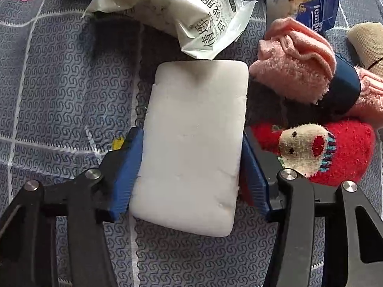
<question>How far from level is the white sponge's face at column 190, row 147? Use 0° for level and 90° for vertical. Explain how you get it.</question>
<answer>Normal (right, down, forward): [-0.25, -0.11, -0.96]
Up: [0.08, -0.08, -0.99]
Result: 19°</answer>
